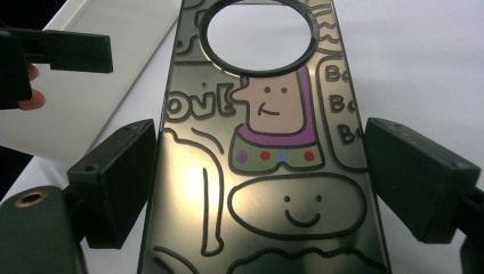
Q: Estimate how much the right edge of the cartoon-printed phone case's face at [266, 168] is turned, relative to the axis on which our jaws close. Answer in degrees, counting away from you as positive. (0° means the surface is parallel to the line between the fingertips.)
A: -3
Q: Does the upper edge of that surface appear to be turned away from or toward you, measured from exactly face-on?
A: Away
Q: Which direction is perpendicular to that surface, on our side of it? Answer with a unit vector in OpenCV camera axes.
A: [-0.04, -0.41, -0.91]
